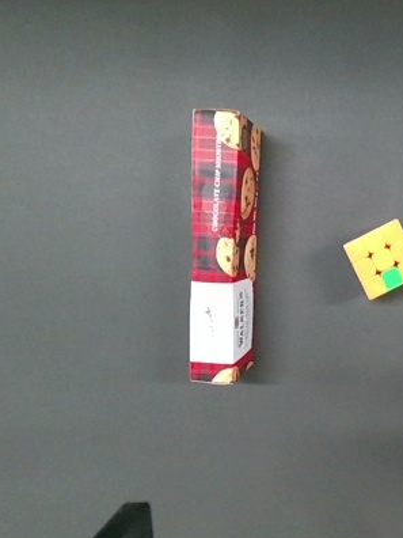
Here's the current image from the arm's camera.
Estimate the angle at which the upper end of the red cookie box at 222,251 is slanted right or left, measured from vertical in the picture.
1° right
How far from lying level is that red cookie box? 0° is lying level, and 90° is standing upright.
0°
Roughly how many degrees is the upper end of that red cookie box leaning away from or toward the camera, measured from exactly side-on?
1° toward the camera
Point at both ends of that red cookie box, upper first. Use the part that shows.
223,109 and 220,383
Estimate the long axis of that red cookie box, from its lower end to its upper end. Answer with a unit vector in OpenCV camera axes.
x=0.02, y=-1.00, z=-0.05
